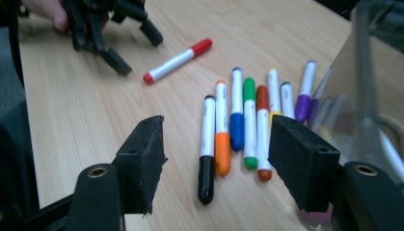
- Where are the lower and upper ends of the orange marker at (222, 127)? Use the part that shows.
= (223, 175) and (221, 80)
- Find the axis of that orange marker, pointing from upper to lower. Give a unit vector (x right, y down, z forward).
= (-0.04, 0.80, -0.60)
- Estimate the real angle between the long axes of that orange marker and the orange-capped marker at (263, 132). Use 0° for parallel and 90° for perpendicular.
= 7°
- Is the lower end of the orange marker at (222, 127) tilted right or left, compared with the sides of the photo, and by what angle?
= 1° right
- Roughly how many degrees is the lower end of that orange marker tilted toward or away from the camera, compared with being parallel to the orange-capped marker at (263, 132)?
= 0°
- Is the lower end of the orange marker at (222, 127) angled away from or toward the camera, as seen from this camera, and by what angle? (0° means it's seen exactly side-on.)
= 36° toward the camera
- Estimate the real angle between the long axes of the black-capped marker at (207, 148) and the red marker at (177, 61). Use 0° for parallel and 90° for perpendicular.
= 41°
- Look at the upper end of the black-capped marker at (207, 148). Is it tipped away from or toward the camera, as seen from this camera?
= away from the camera
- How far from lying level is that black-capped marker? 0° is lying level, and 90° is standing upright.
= 1°
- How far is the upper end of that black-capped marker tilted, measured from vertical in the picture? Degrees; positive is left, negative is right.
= -2
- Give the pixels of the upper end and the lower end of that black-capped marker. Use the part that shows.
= (209, 95) and (205, 204)
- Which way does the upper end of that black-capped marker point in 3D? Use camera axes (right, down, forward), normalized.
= (0.04, -0.79, 0.61)
